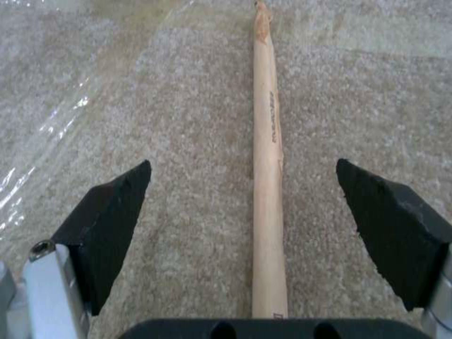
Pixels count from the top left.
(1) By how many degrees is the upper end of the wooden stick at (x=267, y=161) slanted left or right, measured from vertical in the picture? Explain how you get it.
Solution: Ends: upper (x=264, y=0); lower (x=270, y=318)
Result: 1° left.
